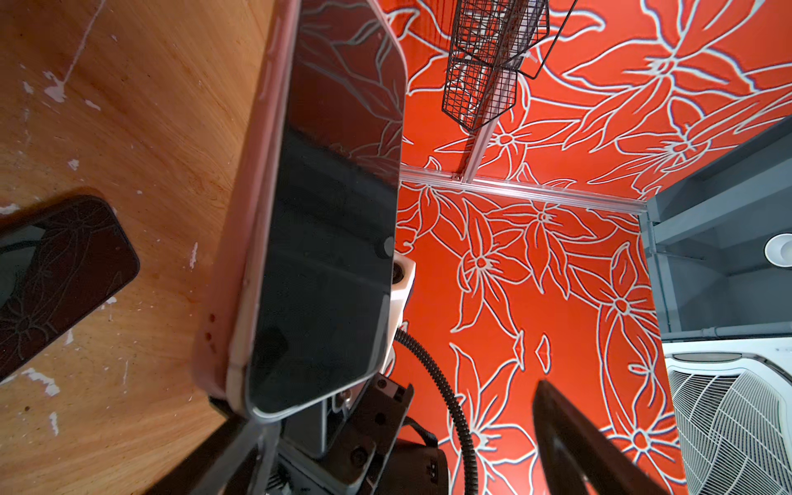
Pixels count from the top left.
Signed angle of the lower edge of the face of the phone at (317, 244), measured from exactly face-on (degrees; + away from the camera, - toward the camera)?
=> 4
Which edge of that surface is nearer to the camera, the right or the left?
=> The left edge.
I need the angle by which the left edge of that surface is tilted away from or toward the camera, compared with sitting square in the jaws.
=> 58° toward the camera.
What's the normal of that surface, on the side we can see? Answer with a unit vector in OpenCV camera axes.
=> [0.85, 0.05, -0.53]
